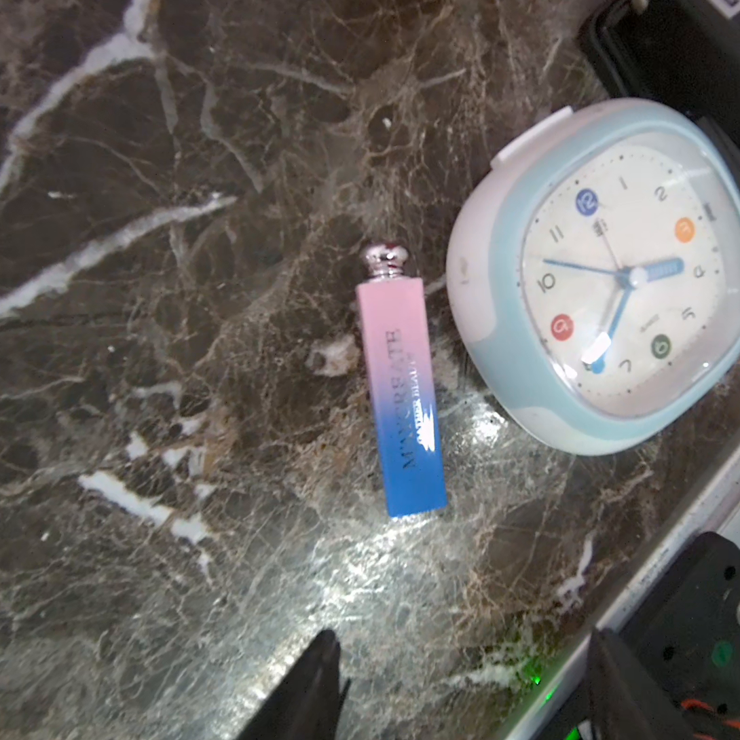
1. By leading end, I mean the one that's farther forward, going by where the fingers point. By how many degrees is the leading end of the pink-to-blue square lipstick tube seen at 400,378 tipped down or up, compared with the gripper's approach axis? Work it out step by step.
Ends: upper 384,243; lower 417,513
Axis, lower to upper (right, down, forward): x=-0.14, y=-0.99, z=-0.10
Fingers: x=0.19, y=-0.46, z=0.87
Result: 70 degrees up
